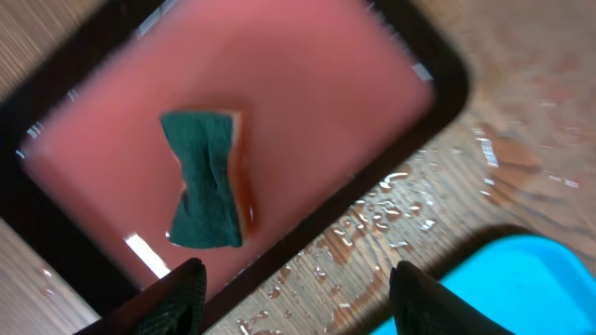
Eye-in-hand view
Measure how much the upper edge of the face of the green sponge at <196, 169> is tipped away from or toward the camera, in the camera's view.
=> Toward by 9 degrees.
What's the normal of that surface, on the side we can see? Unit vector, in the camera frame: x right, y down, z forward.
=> [-0.01, 0.14, -0.99]
